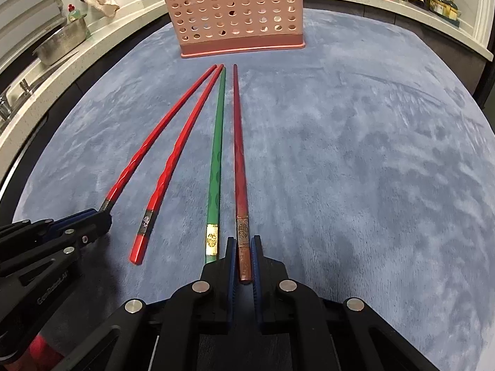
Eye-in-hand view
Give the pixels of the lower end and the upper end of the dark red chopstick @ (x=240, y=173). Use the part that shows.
(x=245, y=283) and (x=235, y=64)
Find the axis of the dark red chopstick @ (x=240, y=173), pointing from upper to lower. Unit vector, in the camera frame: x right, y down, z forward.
x=0.06, y=0.84, z=-0.54
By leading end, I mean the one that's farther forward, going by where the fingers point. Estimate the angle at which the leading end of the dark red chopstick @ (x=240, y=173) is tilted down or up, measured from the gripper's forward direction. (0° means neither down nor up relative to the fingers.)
44 degrees up
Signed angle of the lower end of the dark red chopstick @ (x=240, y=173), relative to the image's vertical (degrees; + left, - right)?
-3
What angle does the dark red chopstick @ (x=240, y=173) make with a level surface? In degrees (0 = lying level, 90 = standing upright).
1 degree
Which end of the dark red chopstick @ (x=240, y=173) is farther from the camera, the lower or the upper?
The upper end
